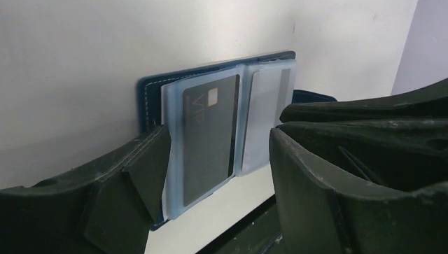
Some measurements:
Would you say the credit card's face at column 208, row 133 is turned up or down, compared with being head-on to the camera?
down
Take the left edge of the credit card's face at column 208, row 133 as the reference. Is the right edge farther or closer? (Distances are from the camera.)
farther
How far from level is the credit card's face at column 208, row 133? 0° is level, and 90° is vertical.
2 degrees
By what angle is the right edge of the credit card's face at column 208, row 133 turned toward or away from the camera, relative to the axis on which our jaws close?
away by 47 degrees
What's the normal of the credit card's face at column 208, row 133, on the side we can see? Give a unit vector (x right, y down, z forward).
[0.71, 0.32, -0.63]
